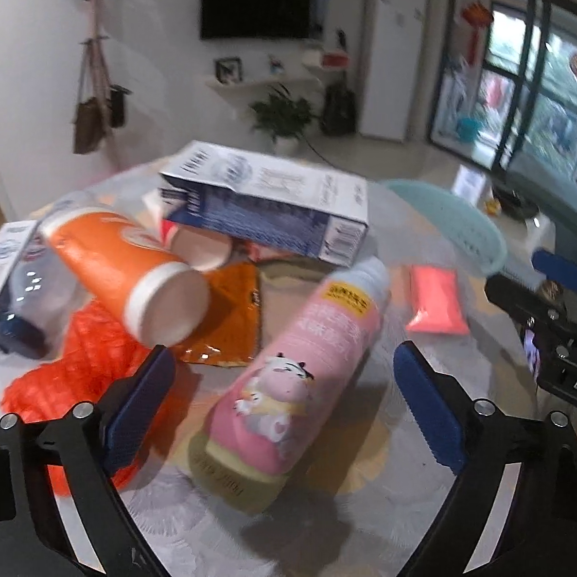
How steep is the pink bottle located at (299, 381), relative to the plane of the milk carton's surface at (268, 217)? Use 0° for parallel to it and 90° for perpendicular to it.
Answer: 70 degrees
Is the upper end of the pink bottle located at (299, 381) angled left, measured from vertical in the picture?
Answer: no
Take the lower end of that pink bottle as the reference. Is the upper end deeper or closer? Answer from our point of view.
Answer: deeper
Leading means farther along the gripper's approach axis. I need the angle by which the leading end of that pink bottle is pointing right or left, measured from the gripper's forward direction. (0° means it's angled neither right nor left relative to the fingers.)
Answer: 36 degrees right
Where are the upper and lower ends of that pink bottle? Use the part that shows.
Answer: (380, 256) and (209, 495)
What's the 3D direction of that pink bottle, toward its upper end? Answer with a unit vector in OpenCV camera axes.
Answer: [0.54, -0.60, 0.59]
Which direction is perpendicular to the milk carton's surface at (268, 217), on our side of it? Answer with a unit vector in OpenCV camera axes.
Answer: [-0.22, 0.71, -0.67]
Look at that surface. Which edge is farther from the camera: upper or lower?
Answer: the lower edge
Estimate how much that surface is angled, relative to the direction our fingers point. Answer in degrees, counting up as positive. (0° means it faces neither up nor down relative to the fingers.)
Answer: -27
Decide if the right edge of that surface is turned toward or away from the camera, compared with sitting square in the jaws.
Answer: toward the camera
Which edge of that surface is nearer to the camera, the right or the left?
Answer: the right edge
